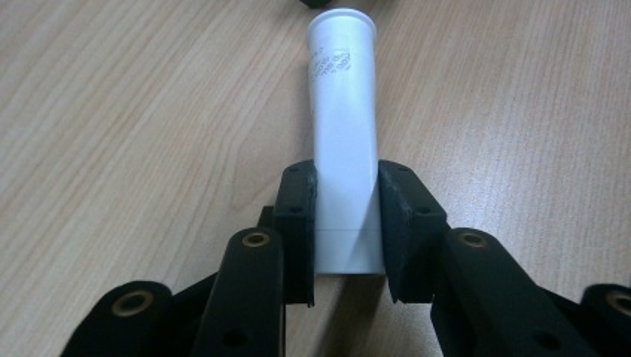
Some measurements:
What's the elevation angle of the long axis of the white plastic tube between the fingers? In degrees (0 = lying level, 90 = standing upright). 10°
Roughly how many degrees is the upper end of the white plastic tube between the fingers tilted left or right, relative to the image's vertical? Left by 2°
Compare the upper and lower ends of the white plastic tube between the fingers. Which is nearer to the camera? The lower end
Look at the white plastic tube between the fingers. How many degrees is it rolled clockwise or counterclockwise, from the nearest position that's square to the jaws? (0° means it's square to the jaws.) Counterclockwise by 1°
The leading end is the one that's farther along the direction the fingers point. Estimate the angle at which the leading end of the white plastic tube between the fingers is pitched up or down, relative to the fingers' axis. Up by 61°
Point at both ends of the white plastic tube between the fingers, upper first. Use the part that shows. <340, 9> and <350, 273>
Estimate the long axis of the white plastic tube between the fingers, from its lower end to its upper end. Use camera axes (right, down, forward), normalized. (-0.02, -0.98, 0.20)
